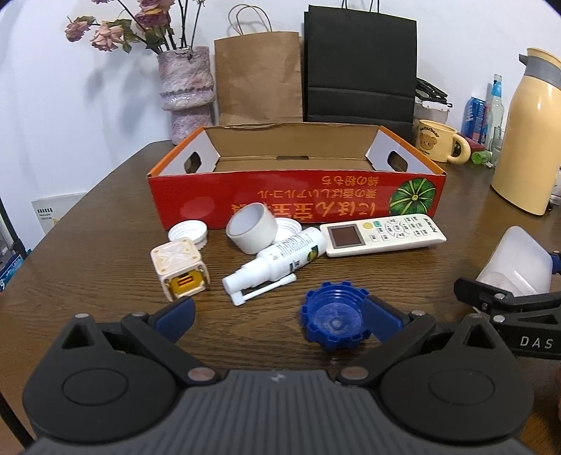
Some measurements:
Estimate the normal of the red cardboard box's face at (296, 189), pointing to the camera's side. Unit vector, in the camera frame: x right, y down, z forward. [0.01, 0.61, -0.79]
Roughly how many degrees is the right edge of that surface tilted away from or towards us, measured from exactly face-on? Away by 4 degrees
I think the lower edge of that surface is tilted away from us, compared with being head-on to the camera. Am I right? Yes
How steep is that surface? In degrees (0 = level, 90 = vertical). 87 degrees
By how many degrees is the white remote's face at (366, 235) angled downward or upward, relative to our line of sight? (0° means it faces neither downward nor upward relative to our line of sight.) Up by 51 degrees
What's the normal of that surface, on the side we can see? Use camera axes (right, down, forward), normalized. [-0.12, -0.79, -0.60]
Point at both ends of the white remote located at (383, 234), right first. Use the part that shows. (444, 226) and (321, 243)
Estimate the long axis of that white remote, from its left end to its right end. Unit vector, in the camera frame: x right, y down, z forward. [0.99, -0.12, -0.03]
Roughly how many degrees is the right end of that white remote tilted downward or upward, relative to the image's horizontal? Up by 8 degrees
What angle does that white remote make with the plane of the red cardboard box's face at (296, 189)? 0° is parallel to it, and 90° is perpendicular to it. 2 degrees
